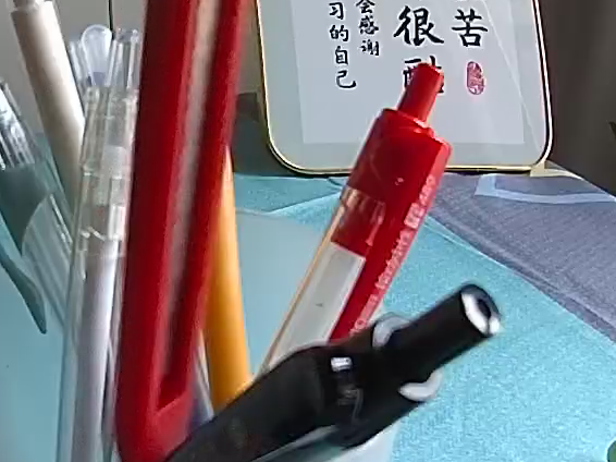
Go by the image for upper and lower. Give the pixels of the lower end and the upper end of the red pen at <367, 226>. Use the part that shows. <290, 384> and <439, 67>
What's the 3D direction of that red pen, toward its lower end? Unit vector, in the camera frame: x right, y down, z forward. [-0.43, 0.90, 0.02]
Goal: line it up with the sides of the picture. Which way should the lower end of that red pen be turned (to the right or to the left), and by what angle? turn it to the right by 25 deg
